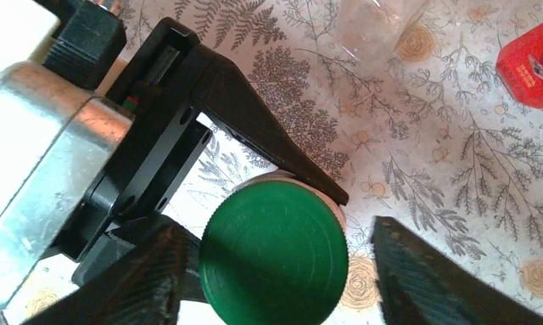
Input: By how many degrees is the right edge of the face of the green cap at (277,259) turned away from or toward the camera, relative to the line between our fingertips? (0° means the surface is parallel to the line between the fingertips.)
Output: Toward by 6°.
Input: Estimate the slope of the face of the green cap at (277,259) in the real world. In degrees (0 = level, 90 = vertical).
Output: 4°.
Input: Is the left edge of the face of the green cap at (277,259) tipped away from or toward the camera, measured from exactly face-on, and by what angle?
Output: Away by 6°.
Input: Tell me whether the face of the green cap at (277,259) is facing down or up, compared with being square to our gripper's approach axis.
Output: Up.
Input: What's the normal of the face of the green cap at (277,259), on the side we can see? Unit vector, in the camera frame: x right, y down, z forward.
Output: [-0.13, -0.08, -0.99]
